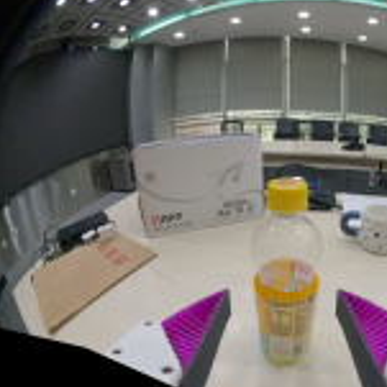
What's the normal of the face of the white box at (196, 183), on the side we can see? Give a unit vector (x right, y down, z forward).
(0.06, 0.31, -0.95)

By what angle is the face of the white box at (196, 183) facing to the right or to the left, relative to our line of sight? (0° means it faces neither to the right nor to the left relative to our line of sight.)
Right by 4 degrees

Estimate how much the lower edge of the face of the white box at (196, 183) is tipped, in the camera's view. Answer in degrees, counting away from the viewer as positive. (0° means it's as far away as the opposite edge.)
16

